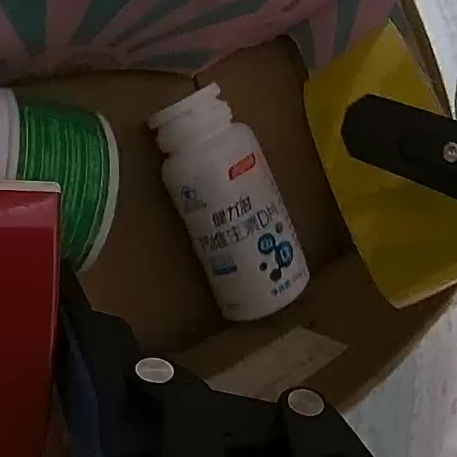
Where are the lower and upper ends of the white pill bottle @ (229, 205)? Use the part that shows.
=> (270, 314) and (181, 98)
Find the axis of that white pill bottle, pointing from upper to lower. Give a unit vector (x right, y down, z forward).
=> [0.39, 0.90, 0.18]
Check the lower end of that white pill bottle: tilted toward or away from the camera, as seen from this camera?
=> Away.
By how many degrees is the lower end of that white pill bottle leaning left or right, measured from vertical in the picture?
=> Right by 22°.
